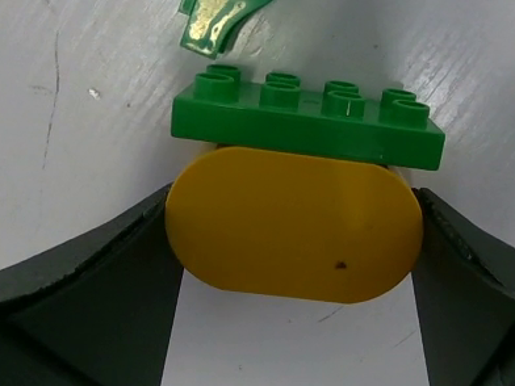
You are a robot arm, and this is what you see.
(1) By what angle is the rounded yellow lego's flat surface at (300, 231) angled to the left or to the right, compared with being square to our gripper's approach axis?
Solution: 2 deg to the right
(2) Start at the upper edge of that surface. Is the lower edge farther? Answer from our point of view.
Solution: Yes
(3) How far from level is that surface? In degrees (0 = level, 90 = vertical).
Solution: 3 deg
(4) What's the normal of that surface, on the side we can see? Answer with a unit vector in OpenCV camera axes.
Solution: x=-0.10, y=0.32, z=-0.94
